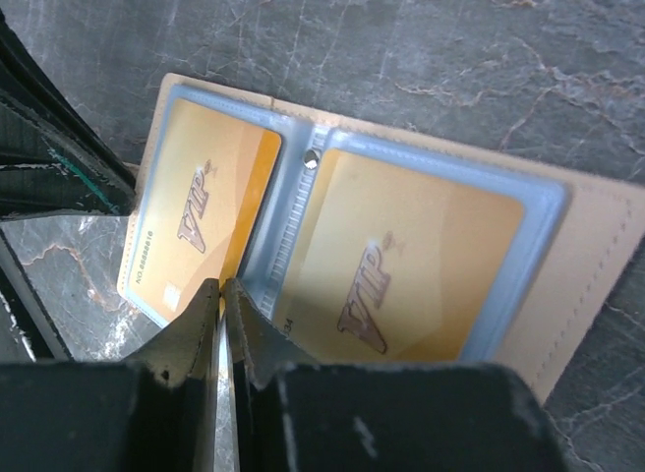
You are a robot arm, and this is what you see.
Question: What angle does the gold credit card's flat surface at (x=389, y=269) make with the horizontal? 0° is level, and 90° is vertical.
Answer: 5 degrees

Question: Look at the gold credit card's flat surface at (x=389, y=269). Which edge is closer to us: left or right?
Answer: The right edge

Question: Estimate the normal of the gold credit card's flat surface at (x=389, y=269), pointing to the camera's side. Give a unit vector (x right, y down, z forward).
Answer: [-0.39, -0.03, -0.92]

